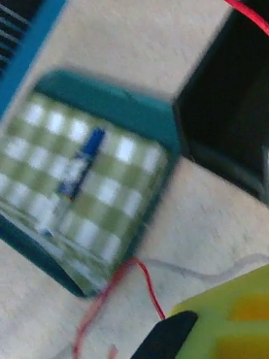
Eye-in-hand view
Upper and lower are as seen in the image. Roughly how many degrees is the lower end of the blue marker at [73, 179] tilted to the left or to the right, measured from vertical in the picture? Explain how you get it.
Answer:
Ends: lower [43, 235]; upper [99, 128]
Result: Left by 28 deg.
